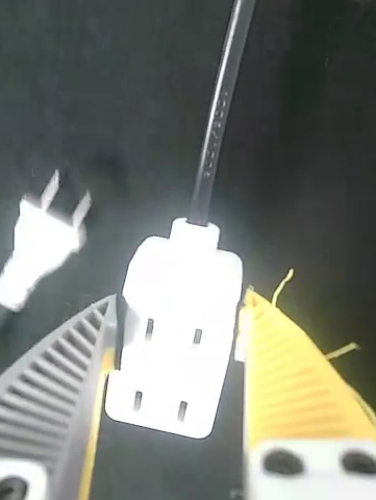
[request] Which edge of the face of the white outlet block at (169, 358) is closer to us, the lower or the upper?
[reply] The upper edge
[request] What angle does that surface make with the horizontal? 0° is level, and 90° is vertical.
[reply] 4 deg
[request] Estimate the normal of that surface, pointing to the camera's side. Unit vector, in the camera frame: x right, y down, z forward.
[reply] x=-0.03, y=0.28, z=-0.96
